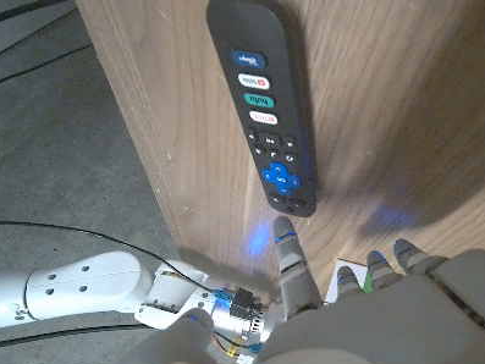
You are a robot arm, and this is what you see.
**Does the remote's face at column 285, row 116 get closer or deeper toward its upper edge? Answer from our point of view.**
closer

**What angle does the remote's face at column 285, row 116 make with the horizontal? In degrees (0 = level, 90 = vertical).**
3 degrees

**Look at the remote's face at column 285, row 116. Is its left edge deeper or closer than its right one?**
deeper

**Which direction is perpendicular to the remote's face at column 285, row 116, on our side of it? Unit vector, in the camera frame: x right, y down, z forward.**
(-0.41, 0.72, -0.56)

